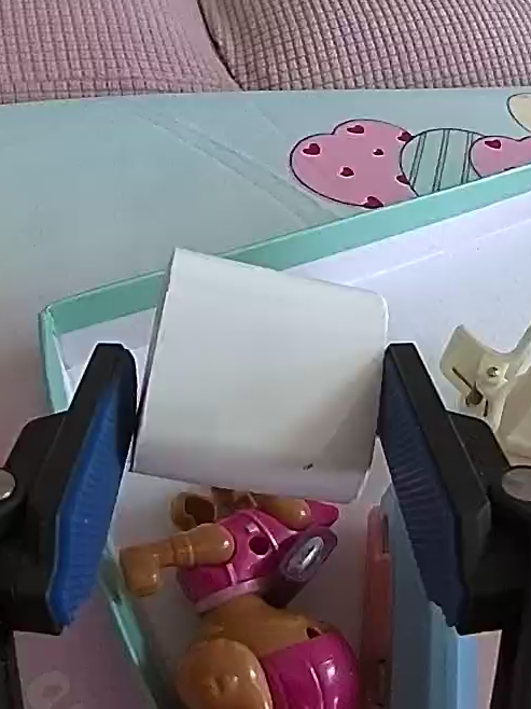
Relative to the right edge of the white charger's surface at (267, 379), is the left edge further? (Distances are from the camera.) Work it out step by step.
Normal (right, down, forward): (0.23, -0.12, -0.97)
Result: no
